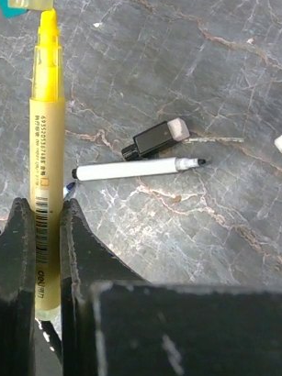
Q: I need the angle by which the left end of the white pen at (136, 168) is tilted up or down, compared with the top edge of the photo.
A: down by 5°
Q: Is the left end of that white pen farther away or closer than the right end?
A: farther away
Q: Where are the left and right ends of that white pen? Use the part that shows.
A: (72, 175) and (205, 162)
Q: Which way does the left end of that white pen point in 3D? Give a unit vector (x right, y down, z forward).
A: x=-0.92, y=0.07, z=0.39
